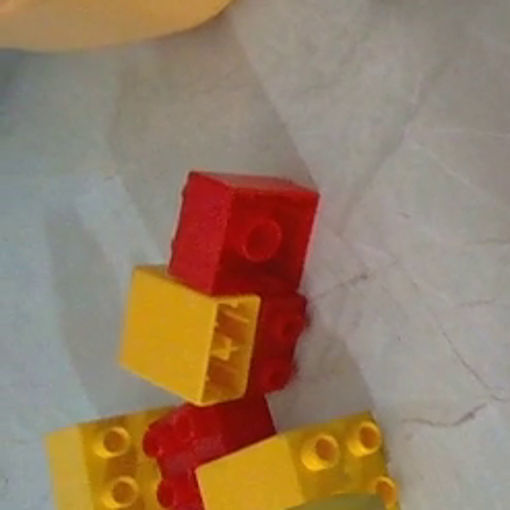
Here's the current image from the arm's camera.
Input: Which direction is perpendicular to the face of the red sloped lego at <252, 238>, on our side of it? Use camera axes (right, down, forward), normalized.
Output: (0.59, 0.31, -0.74)
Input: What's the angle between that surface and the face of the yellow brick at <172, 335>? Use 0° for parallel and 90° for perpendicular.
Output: 89°
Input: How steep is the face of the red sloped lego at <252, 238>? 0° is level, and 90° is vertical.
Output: 89°
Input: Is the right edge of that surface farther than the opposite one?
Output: yep
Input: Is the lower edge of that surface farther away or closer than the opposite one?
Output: farther away
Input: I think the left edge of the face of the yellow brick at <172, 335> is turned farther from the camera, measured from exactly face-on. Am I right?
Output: yep
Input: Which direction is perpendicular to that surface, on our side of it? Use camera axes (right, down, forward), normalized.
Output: (-0.77, 0.02, -0.63)
